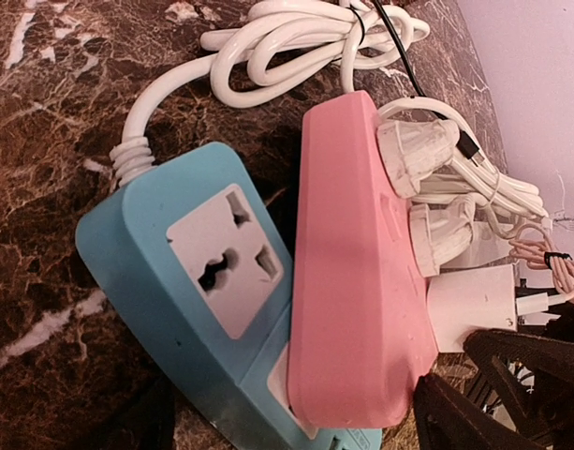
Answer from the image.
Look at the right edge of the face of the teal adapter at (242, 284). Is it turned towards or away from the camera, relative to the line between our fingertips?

away

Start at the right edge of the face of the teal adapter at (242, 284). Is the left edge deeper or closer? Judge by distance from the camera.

closer

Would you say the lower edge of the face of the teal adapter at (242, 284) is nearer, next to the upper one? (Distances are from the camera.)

yes

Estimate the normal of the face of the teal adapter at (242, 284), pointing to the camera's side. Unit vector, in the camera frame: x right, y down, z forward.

x=0.78, y=-0.27, z=-0.57

